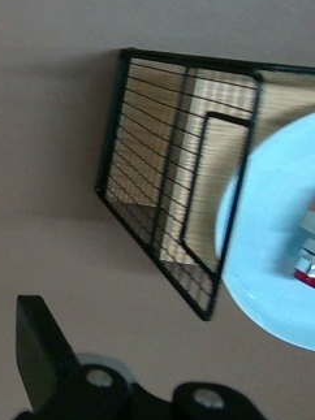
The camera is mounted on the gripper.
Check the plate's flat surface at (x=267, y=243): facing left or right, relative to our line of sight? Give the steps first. Normal (right, down, forward): x=0.36, y=0.39, z=-0.85
Result: Right
